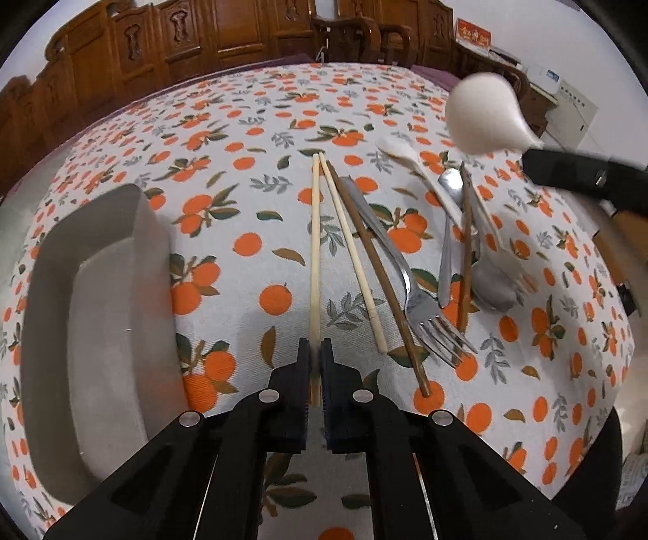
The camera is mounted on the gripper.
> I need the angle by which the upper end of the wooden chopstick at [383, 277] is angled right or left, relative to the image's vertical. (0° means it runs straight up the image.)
23° left
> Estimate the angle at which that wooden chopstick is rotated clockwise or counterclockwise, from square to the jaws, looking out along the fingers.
20° counterclockwise
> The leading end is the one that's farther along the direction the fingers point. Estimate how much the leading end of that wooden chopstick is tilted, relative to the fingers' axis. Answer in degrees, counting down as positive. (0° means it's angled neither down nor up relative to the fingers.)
-48
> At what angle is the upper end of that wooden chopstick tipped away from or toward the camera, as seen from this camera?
28° away from the camera
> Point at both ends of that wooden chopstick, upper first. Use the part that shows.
[327, 161] and [427, 397]
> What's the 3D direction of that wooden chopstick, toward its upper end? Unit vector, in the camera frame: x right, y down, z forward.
x=-0.28, y=-0.84, z=0.46
